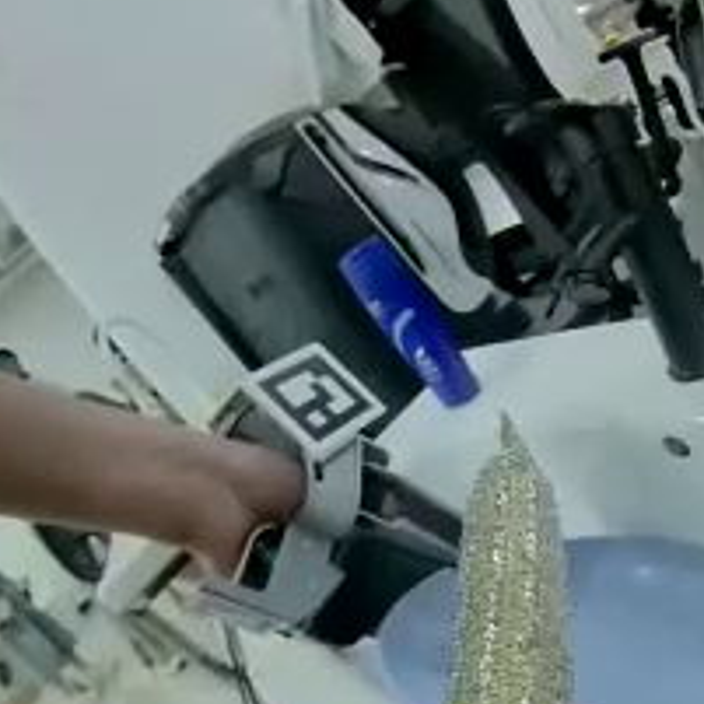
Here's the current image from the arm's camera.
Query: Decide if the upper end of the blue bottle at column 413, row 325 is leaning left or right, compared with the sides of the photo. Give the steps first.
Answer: Ends: upper column 358, row 245; lower column 466, row 402
Result: Left
